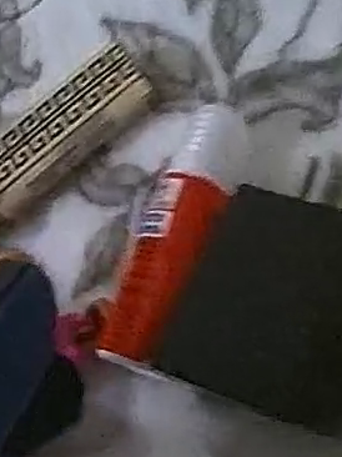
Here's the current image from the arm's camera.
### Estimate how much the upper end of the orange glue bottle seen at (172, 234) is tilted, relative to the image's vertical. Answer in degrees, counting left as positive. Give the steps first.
Ends: upper (230, 108); lower (116, 361)
Result: -24

